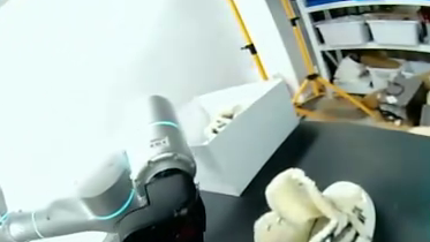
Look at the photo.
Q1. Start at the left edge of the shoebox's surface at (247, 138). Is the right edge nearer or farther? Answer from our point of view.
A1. Farther

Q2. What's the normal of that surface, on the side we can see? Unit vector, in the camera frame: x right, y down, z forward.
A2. x=0.63, y=-0.07, z=-0.77

